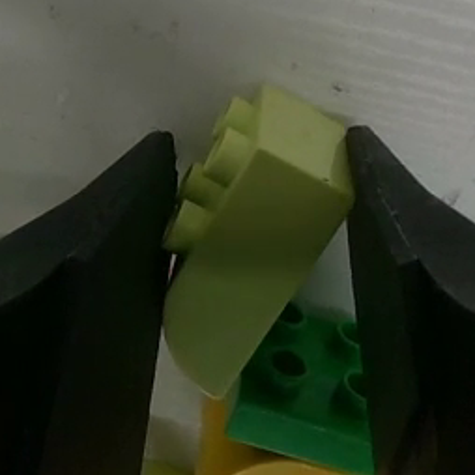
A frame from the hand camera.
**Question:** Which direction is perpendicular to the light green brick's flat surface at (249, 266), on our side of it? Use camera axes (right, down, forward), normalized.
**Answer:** (-0.03, 0.48, -0.87)

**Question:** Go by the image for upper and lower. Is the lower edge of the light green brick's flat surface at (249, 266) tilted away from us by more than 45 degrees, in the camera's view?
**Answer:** no

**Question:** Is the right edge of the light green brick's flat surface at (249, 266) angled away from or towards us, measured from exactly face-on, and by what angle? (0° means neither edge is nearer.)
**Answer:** towards us by 1 degree

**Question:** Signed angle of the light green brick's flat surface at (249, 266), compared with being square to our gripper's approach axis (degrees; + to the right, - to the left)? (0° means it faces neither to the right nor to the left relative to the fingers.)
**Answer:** 3

